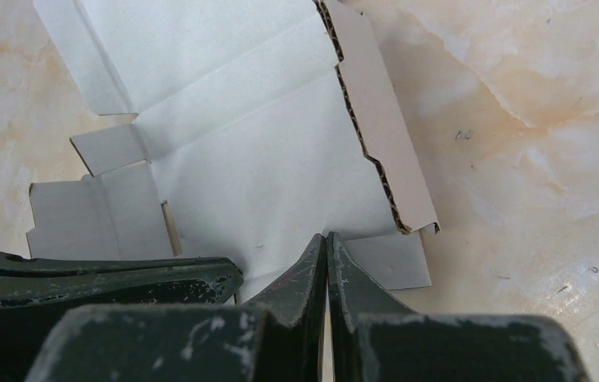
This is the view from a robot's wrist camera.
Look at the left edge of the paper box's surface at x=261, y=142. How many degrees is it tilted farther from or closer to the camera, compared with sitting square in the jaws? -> 22° farther from the camera
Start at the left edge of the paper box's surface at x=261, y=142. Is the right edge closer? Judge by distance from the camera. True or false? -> true
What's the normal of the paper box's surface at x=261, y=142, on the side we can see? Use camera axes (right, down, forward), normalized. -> [-0.46, 0.07, -0.88]
